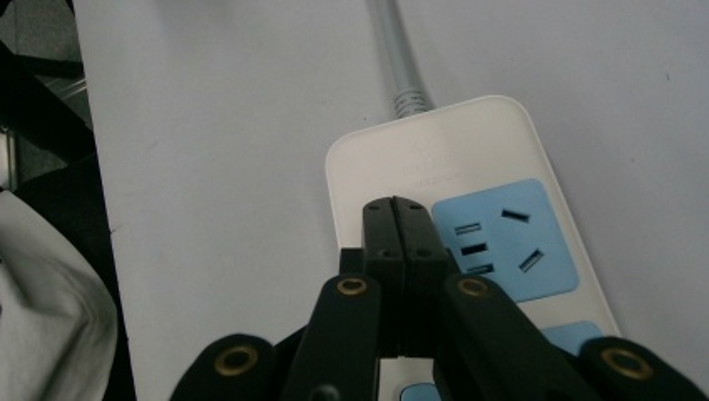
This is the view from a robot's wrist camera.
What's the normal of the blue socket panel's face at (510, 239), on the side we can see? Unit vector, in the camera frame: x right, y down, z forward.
[-0.21, -0.31, -0.92]
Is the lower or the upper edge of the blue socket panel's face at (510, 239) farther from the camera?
The upper edge
